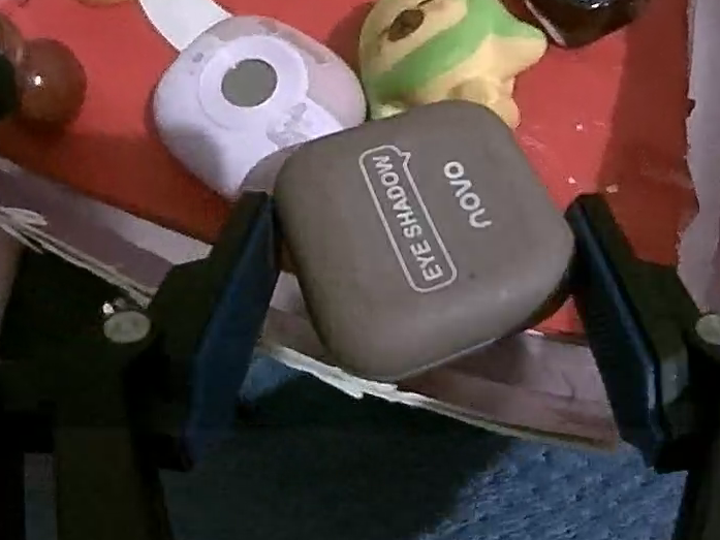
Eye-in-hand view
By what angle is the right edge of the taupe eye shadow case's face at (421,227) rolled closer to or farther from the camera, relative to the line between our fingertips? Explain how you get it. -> Normal (right, down, forward): x=-0.10, y=-0.38, z=-0.92
Line between the fingertips: x=1.00, y=0.02, z=-0.09
Result: closer to the camera by 1 degree
